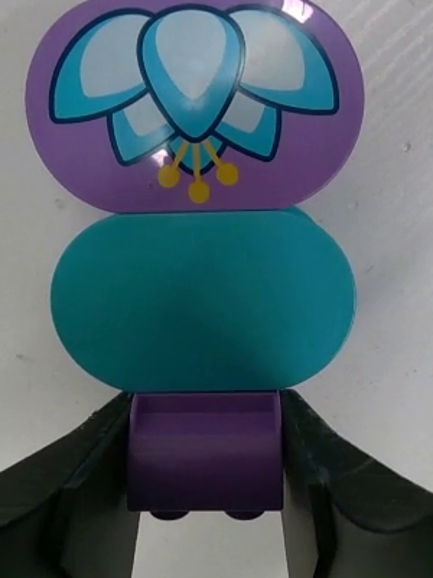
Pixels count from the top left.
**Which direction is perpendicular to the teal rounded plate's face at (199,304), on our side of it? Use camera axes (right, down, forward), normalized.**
(-0.02, 0.22, -0.97)

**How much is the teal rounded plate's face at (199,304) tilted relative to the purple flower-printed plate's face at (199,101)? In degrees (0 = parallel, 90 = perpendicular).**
1°

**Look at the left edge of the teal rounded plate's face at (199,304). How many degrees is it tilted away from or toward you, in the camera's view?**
away from me by 3°

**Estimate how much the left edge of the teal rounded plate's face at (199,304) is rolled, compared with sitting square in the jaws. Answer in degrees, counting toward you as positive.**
0

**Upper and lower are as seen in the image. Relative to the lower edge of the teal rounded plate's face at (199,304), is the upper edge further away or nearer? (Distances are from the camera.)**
nearer

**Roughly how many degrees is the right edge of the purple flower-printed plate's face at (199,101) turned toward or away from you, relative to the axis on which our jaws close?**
0°

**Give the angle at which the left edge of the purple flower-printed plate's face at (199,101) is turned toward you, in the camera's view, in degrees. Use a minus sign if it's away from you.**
-3

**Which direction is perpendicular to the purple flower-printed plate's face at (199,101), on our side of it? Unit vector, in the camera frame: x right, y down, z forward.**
(-0.03, 0.24, -0.97)

